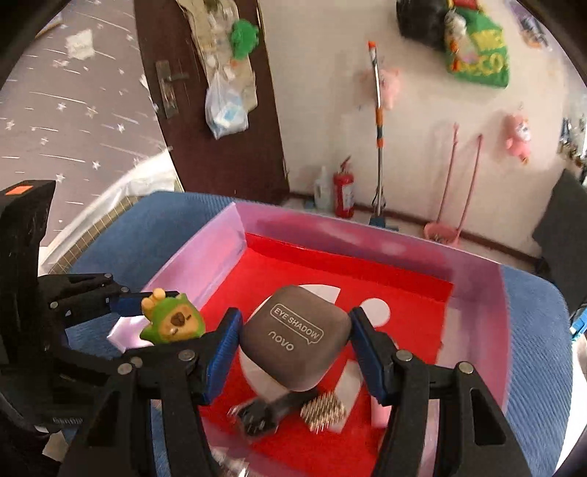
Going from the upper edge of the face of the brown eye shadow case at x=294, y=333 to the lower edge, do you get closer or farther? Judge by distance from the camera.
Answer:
closer
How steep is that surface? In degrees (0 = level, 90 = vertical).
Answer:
7 degrees
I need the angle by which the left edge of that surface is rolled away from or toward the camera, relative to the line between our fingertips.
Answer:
away by 8 degrees
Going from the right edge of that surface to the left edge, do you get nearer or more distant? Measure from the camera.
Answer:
more distant
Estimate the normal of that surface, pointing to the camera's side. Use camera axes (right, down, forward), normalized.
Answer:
(-0.14, -0.65, -0.75)
